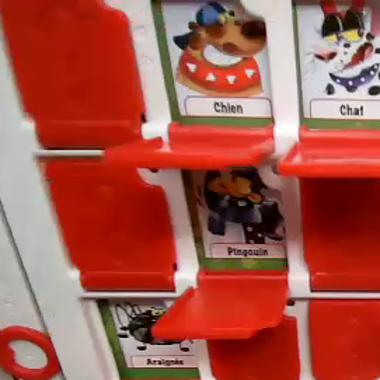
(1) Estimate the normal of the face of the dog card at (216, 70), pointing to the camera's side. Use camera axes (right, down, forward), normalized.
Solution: [-0.32, 0.28, -0.91]
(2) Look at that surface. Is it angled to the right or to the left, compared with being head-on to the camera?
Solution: to the left
